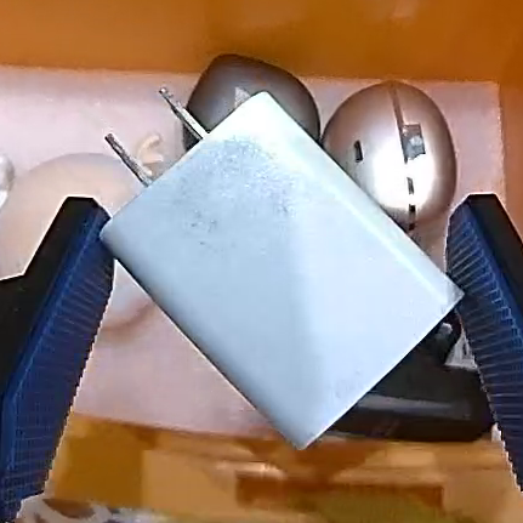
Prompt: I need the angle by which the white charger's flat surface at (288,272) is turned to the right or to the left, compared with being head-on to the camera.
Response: 2° left

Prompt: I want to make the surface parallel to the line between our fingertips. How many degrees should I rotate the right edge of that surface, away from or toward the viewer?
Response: turn it 2° away from the viewer

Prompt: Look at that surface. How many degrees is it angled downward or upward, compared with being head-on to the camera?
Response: 3° up

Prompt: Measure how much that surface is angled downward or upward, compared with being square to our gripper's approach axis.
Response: 37° up

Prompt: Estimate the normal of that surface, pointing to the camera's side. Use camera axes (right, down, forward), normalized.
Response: (-0.06, -0.07, -1.00)

